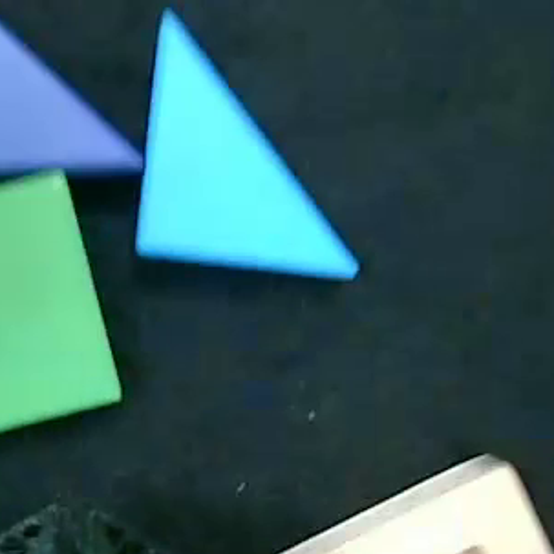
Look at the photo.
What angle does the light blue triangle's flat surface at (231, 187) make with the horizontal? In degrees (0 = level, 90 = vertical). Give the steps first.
Normal (right, down, forward): x=0.33, y=-0.09, z=-0.94
Up: x=0.24, y=-0.02, z=-0.97
Result: 7°

